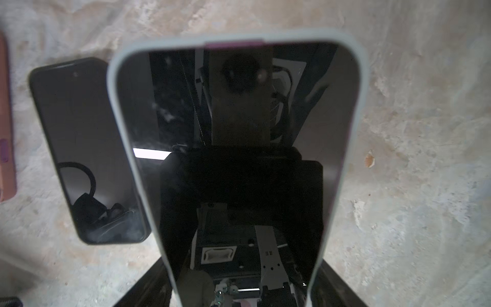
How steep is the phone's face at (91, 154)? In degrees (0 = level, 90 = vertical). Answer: 1 degree
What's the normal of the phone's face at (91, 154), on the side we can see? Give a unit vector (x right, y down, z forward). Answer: (-0.05, 0.16, -0.99)
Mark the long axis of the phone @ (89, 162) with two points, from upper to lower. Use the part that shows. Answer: (56, 54) and (115, 253)
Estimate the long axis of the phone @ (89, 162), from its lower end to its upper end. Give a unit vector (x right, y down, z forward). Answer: (-0.12, -0.98, -0.15)
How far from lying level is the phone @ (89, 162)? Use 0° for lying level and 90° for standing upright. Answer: 1 degree
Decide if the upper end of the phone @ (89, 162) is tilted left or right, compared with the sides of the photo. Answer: Left
